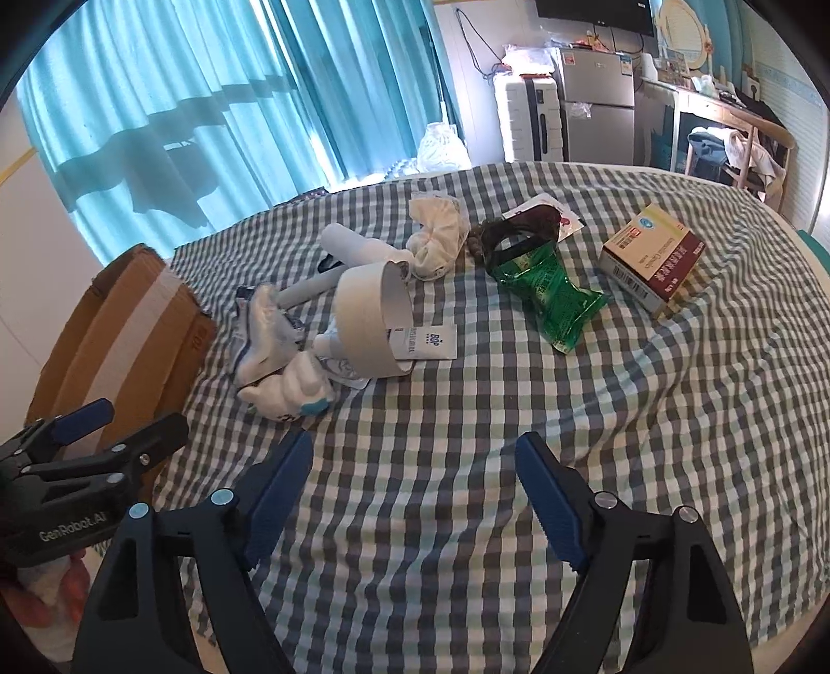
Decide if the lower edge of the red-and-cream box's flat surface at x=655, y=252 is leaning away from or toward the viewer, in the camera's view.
toward
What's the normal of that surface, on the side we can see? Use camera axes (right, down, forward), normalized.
(-0.24, -0.47, -0.85)
